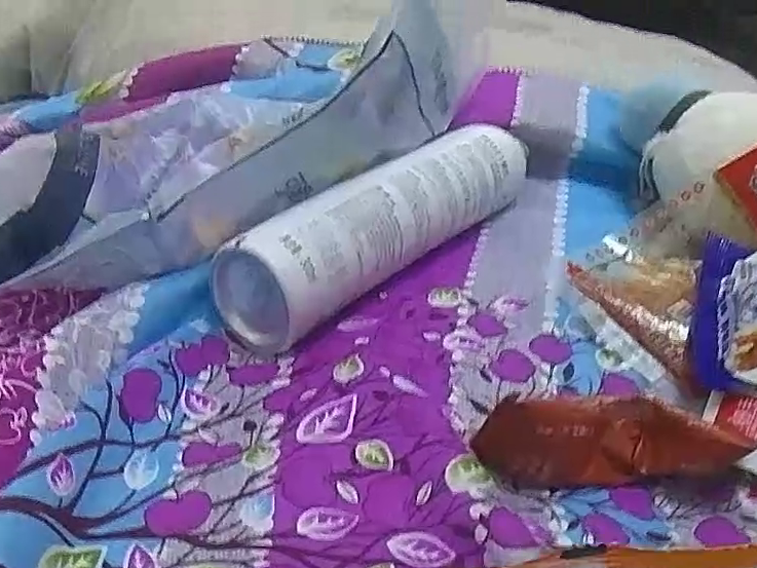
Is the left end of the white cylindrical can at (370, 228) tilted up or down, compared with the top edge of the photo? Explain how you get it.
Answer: Ends: left (225, 323); right (524, 148)
Result: down
